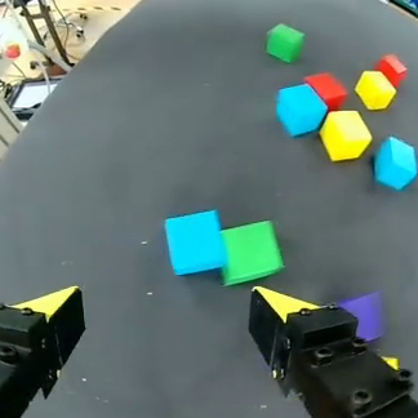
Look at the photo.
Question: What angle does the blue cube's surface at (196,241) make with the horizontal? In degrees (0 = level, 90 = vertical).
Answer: 2 degrees

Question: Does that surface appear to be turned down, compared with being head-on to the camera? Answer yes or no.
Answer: no

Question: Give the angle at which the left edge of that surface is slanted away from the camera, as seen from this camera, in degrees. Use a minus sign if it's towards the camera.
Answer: 0

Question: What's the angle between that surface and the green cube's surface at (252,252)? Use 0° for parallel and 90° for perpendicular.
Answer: 2 degrees

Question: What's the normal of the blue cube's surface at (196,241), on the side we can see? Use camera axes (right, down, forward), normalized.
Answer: x=0.05, y=-0.35, z=-0.94

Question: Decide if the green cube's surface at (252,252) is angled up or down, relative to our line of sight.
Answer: up

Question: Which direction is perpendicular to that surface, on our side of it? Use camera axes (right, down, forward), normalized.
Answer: x=0.02, y=-0.35, z=-0.94

